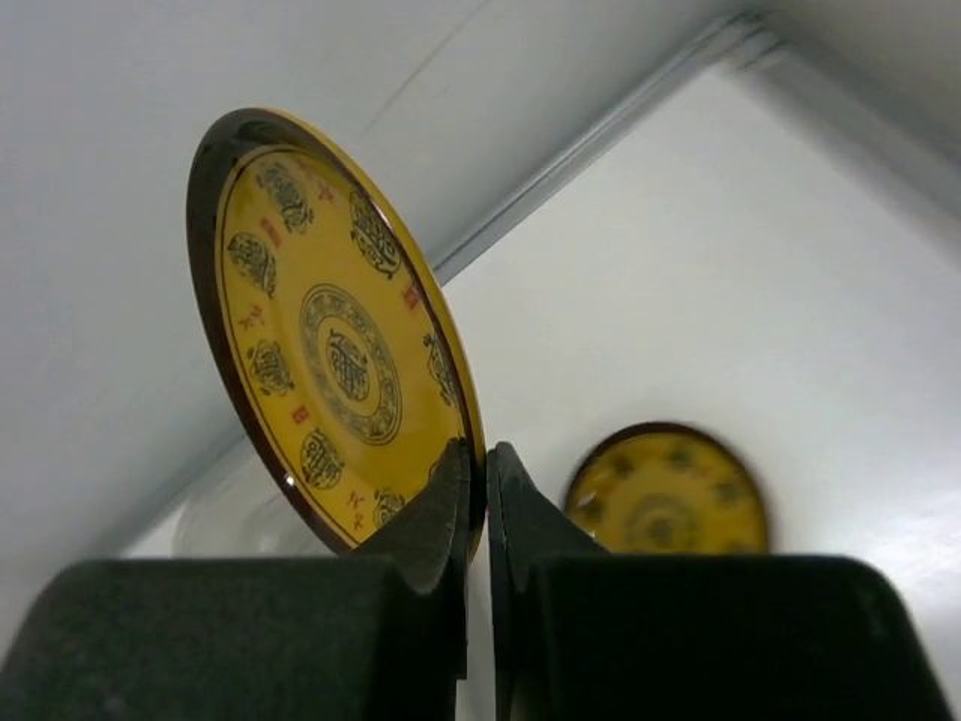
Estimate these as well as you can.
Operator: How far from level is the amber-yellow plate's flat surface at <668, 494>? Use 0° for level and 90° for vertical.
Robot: 2°
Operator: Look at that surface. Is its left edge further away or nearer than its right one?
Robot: Further away
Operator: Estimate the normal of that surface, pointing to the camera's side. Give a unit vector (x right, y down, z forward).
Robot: x=-0.57, y=-0.32, z=-0.76
